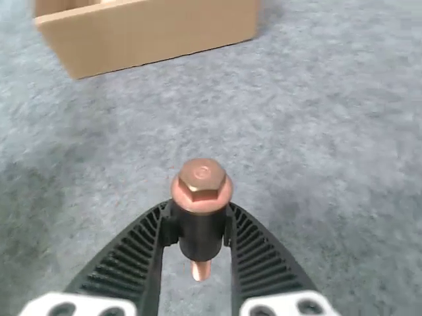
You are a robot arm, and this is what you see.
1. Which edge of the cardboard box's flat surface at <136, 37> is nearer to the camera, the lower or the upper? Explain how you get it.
Normal (right, down, forward): [0.21, 0.87, -0.45]
Result: the upper edge
